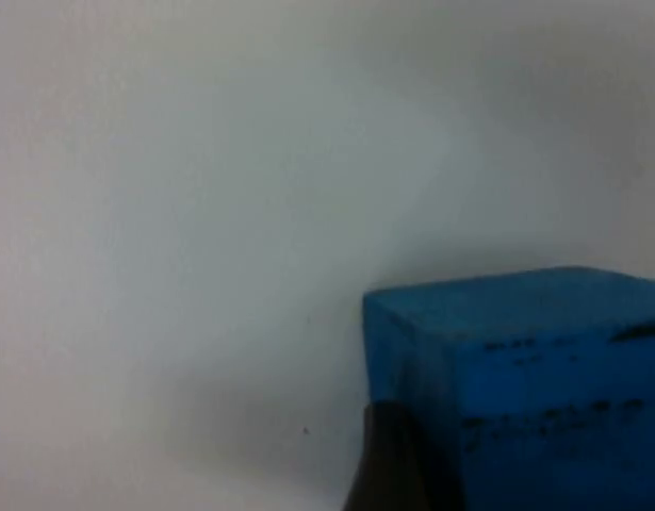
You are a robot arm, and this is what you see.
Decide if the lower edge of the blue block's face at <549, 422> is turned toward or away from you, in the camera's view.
away
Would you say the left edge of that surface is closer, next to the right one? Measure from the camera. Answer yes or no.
yes
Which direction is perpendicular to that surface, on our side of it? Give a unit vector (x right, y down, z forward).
(0.14, 0.07, -0.99)
